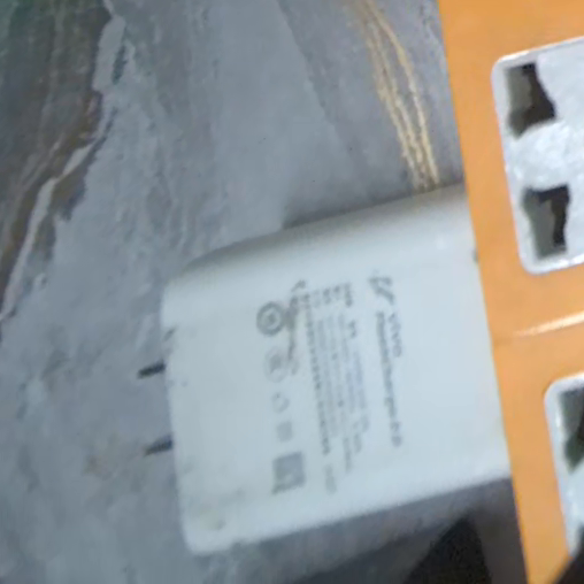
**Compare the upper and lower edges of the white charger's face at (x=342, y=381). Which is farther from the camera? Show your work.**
Normal (right, down, forward): (-0.59, 0.29, -0.75)
Result: The lower edge

